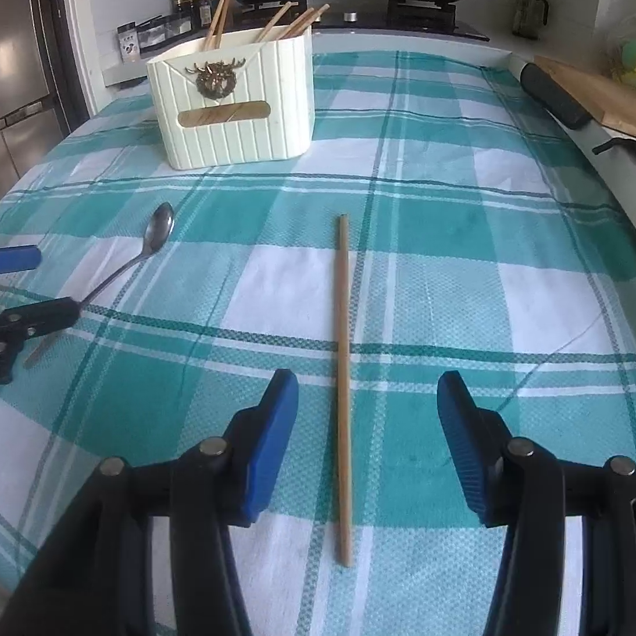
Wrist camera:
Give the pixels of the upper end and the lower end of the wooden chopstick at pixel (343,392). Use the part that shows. (343,214) and (347,566)
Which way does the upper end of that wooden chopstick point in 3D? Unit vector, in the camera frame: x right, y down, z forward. [0.04, -0.79, 0.61]
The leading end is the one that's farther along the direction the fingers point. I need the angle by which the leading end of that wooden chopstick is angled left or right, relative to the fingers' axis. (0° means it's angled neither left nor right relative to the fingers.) 3° left
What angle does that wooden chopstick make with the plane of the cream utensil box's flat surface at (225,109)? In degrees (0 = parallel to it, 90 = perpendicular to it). 87°
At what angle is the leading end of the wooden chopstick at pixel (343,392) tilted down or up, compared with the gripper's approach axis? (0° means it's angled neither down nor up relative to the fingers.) 32° up
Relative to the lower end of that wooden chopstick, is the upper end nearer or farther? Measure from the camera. farther
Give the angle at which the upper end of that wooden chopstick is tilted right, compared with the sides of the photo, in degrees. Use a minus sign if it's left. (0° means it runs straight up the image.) -1
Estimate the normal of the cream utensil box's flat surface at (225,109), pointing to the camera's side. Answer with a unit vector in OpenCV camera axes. [-0.02, 0.81, -0.58]
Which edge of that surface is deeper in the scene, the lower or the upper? lower
